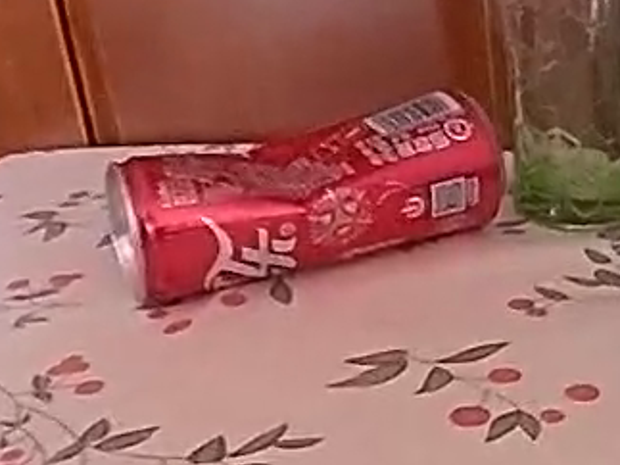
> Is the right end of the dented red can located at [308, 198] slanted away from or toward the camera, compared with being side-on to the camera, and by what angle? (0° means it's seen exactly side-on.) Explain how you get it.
Ends: right [503, 157]; left [115, 248]
Axis, left to right (right, down, forward): [0.93, -0.24, 0.26]
Result: 16° away
